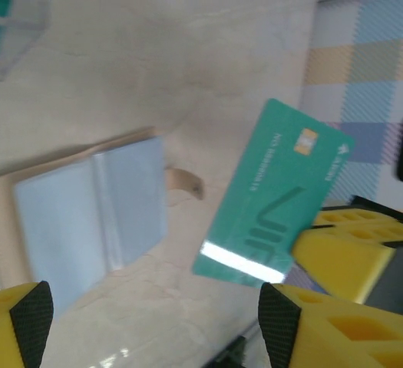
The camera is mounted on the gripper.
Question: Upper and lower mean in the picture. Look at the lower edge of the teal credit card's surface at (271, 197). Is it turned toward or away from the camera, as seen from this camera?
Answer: away

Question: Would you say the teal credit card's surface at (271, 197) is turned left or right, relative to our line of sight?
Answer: right

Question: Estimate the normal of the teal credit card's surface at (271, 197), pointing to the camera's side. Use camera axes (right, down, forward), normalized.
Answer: [0.28, 0.27, -0.92]

